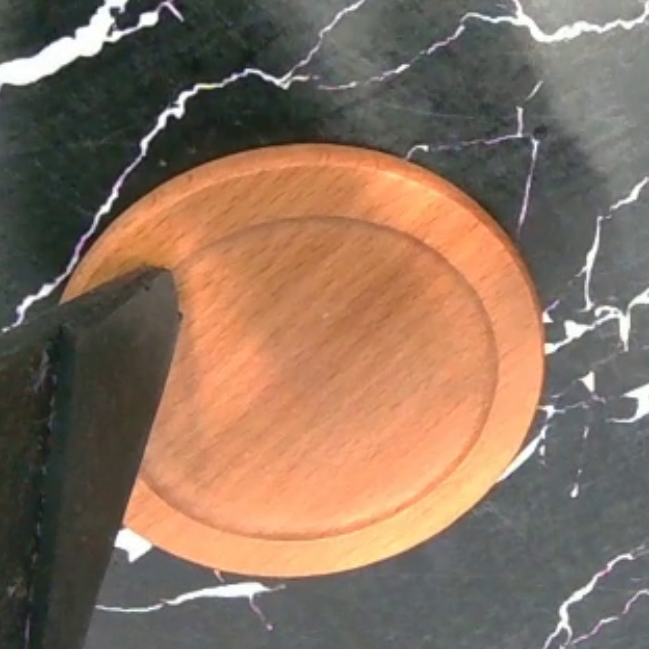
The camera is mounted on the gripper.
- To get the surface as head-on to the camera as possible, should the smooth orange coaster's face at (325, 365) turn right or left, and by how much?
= turn it 2° left
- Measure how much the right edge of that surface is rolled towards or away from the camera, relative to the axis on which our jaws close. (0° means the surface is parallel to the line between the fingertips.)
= 9° away
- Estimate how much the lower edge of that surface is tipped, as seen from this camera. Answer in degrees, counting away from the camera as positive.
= 29
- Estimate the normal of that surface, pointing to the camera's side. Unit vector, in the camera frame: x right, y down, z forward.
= x=0.02, y=0.45, z=-0.89
